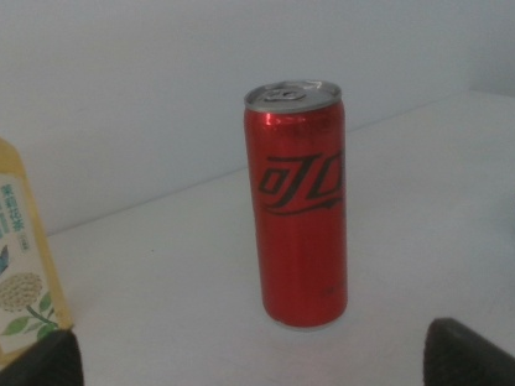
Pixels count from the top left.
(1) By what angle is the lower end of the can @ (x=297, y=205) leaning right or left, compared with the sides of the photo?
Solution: 4 degrees right
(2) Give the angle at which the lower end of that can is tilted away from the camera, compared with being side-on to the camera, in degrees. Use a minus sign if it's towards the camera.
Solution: 30
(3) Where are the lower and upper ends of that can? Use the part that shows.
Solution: (x=306, y=327) and (x=289, y=81)
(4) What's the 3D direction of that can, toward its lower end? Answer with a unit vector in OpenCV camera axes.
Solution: (0.10, 0.88, 0.46)
